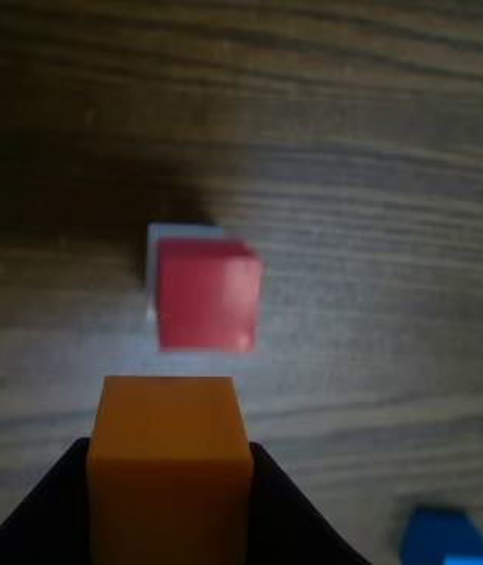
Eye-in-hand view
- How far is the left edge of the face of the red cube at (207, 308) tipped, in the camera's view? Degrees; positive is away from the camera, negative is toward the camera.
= -5
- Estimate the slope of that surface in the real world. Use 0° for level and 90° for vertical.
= 3 deg
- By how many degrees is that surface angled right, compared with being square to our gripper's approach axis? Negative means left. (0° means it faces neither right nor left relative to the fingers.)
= 4
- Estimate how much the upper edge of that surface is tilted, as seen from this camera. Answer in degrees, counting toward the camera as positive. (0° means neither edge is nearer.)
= 18
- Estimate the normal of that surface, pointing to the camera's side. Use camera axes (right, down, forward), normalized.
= [0.15, 0.25, -0.96]
